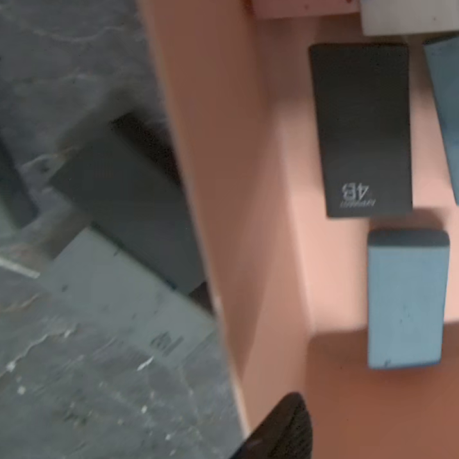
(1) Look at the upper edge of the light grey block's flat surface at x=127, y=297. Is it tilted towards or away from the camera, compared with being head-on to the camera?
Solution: towards
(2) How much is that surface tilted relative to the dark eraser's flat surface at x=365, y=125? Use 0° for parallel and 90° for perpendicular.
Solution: 4°
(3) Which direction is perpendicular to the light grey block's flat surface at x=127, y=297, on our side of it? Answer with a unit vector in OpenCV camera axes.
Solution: [-0.26, 0.46, -0.85]
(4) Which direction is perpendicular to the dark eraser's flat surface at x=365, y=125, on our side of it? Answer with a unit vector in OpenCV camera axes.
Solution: [-0.29, 0.52, -0.81]
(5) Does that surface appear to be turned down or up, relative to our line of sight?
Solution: down
